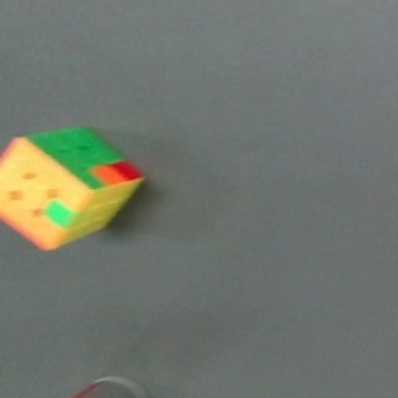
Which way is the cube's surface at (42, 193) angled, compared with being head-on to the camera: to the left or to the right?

To the left.

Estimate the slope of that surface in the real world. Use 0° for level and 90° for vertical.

2 deg.

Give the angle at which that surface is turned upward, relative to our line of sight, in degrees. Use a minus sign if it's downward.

-16

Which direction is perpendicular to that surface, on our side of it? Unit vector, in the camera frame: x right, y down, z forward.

x=-0.47, y=0.23, z=-0.85

